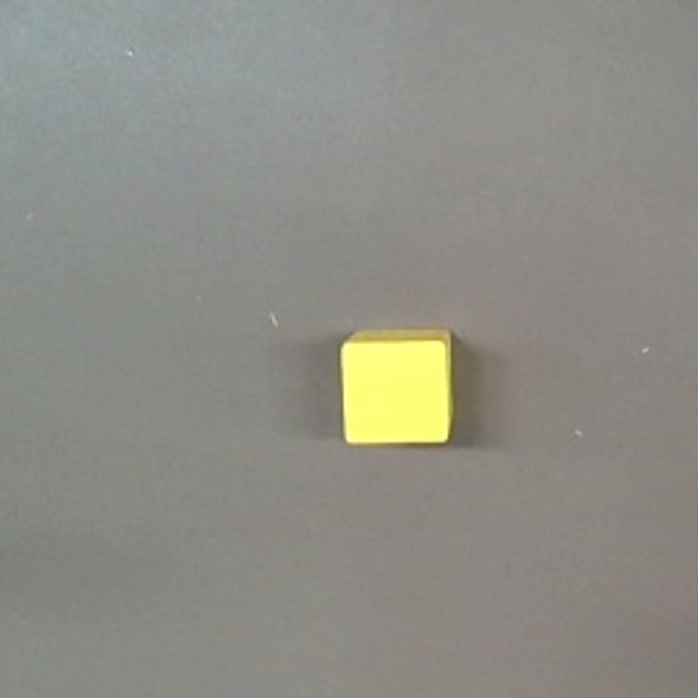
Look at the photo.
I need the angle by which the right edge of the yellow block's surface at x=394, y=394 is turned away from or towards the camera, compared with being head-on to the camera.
9° towards
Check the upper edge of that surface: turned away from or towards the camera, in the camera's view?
Towards
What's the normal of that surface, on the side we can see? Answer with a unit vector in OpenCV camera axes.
x=-0.19, y=0.12, z=-0.98
